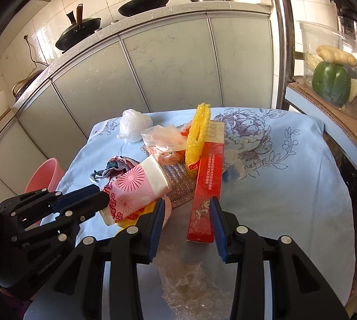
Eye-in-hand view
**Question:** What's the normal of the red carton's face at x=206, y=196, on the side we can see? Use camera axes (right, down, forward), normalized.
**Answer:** x=-0.12, y=-0.47, z=-0.88

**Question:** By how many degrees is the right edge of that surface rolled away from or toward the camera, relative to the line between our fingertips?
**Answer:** 5 deg toward the camera

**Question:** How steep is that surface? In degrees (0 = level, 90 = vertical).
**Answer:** 15 deg

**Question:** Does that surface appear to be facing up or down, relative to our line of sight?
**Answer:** up

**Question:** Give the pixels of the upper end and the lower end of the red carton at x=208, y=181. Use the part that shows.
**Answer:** x=218, y=121 and x=194, y=241

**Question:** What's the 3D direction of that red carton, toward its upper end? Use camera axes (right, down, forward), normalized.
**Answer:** x=0.25, y=-0.86, z=0.43

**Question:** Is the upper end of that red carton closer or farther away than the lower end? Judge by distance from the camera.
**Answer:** farther away

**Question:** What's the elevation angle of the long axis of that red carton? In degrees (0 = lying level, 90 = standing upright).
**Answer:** 9 deg

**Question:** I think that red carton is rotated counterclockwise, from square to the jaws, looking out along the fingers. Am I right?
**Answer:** no

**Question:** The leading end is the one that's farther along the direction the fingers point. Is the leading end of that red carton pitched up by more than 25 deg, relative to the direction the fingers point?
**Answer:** yes

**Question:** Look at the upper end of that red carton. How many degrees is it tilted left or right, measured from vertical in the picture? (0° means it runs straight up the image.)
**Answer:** 11 deg right

